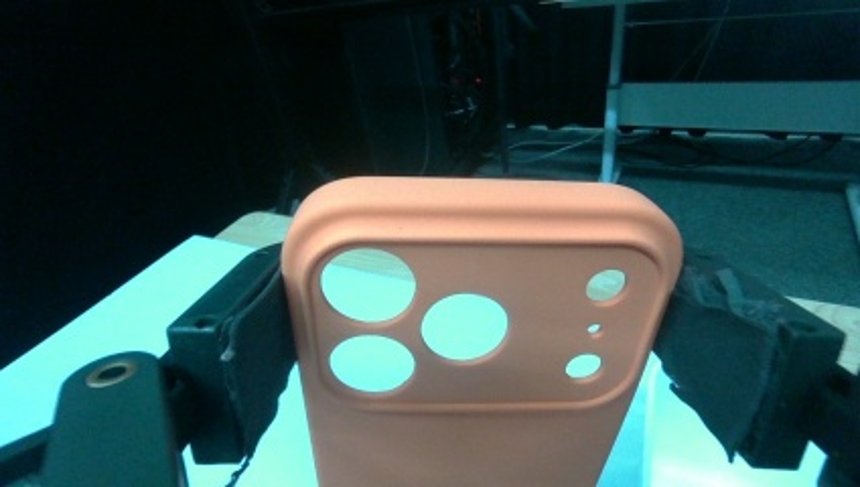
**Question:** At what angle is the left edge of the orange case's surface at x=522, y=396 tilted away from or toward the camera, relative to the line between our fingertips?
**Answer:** 0°

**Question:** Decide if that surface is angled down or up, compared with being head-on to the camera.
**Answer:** down

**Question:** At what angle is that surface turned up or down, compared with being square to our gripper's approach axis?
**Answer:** 8° down

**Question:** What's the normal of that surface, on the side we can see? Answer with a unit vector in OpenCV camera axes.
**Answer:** x=0.01, y=0.44, z=-0.90

